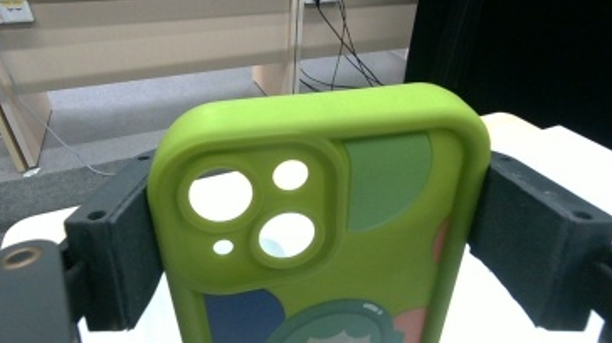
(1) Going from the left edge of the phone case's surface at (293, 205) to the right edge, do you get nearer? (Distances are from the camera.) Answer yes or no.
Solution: no
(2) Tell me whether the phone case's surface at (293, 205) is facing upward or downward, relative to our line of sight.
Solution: down
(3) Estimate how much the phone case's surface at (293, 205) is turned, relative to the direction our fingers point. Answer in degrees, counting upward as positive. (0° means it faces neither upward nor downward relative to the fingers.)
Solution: -6
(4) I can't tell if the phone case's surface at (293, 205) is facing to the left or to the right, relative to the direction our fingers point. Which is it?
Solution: right
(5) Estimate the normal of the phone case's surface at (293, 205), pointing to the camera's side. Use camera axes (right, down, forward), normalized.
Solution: x=0.20, y=0.46, z=-0.87
